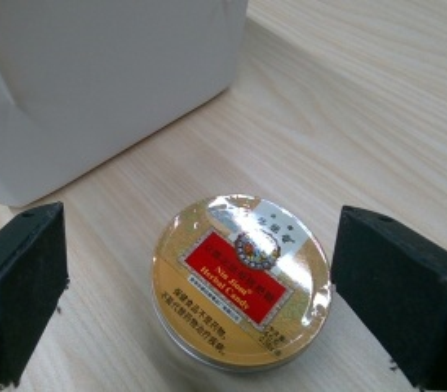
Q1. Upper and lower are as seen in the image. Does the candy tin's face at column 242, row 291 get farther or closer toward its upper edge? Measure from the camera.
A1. farther

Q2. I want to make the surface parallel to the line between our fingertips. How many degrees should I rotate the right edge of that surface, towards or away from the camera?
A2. turn it away from the camera by 3 degrees

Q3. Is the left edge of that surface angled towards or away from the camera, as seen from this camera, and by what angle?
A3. towards the camera by 8 degrees

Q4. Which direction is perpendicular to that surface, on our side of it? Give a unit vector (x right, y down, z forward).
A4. [0.09, -0.54, -0.83]

